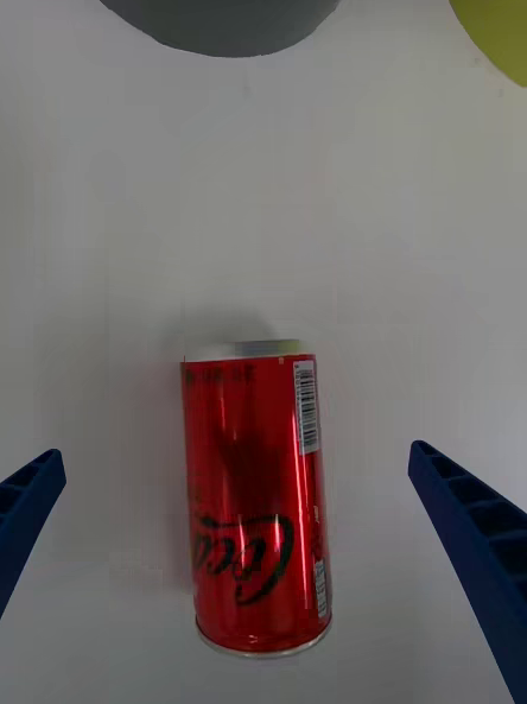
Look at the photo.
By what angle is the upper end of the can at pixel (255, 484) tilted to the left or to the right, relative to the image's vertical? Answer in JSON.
{"direction": "left", "degrees": 5}
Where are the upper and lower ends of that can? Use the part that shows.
(242, 343) and (271, 655)
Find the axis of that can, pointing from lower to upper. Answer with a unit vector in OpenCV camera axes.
[-0.09, -1.00, 0.02]
